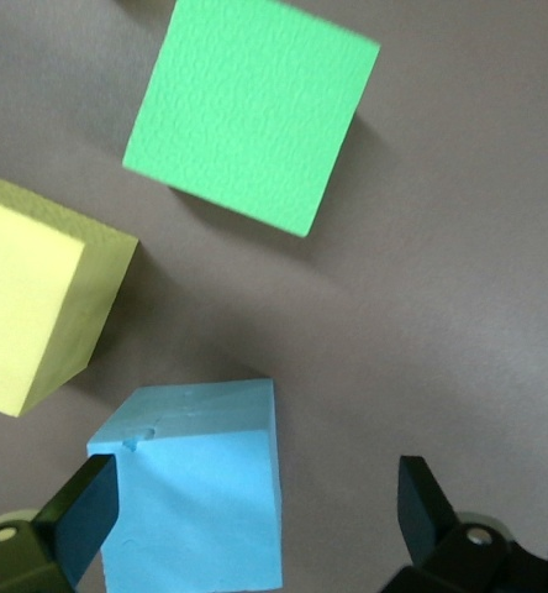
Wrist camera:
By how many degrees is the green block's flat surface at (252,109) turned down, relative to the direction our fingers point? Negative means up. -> 3
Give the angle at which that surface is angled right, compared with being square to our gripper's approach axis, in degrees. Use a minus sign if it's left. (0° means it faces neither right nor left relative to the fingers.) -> 2
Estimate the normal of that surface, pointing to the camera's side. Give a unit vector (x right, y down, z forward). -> [0.01, 0.13, -0.99]
